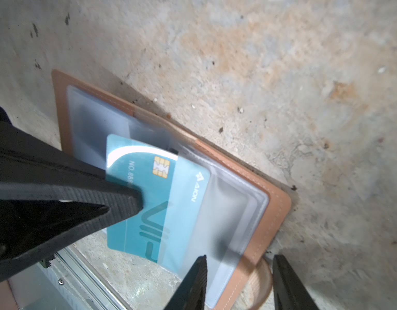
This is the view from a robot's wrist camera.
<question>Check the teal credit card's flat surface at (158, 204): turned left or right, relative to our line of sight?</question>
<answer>Left</answer>
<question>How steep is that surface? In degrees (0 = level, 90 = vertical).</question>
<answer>18 degrees</answer>
